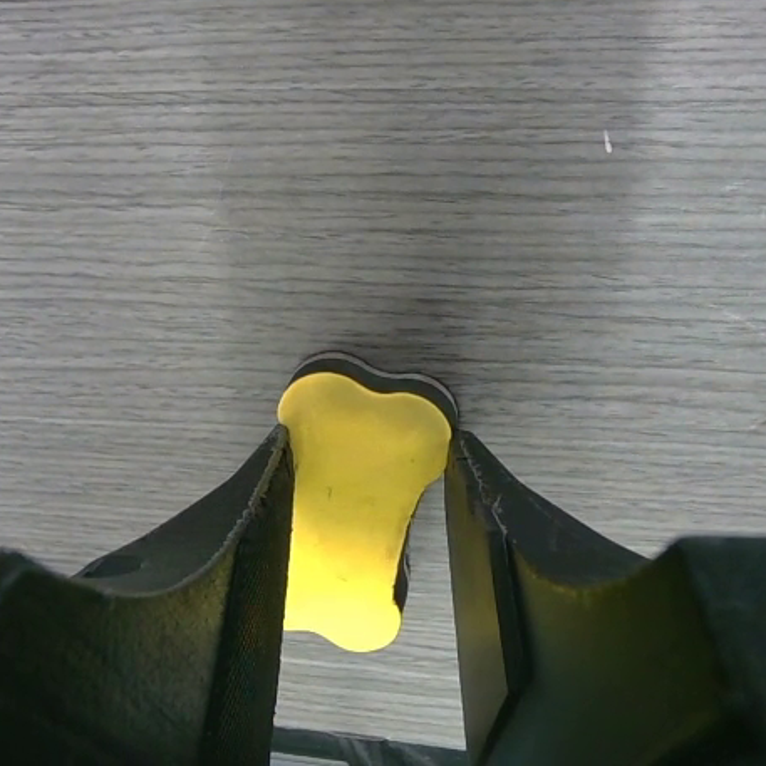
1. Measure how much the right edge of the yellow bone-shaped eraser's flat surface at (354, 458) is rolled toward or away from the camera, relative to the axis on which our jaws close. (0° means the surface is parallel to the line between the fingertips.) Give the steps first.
Normal (right, down, forward): [-0.12, 0.26, -0.96]
Line between the fingertips: [1.00, 0.00, 0.00]
Result: 7° toward the camera.
